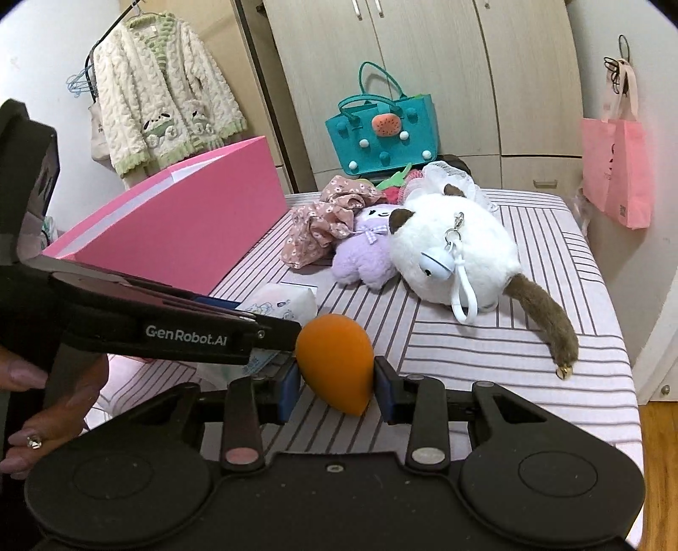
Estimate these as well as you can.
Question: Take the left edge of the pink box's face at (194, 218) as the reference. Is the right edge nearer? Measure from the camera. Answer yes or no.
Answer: No.

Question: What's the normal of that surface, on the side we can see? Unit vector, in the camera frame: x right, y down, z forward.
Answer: x=0.93, y=-0.01, z=-0.38

